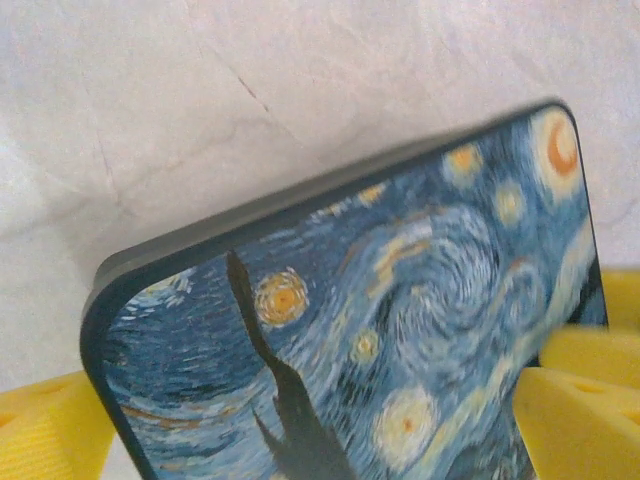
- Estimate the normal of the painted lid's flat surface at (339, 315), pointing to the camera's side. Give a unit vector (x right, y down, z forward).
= [0.50, 0.05, -0.86]
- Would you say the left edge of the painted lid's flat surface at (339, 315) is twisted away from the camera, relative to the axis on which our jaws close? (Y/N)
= N
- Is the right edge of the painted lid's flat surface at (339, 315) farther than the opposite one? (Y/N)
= Y
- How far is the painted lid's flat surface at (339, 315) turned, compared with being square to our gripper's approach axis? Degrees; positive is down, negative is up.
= -23
